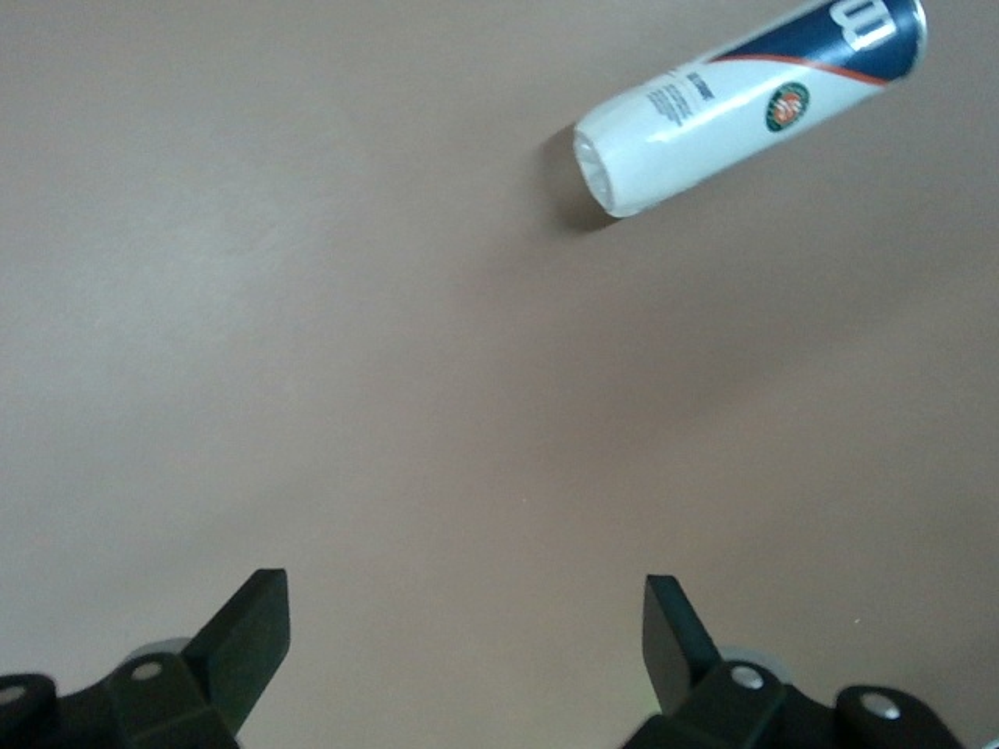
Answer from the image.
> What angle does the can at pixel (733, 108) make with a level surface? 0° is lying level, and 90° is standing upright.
2 deg
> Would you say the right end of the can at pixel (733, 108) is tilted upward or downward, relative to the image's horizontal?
up
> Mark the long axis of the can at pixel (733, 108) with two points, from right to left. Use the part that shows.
(925, 18) and (583, 177)
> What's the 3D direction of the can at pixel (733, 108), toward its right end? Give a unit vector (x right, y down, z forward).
(0.91, -0.41, -0.06)
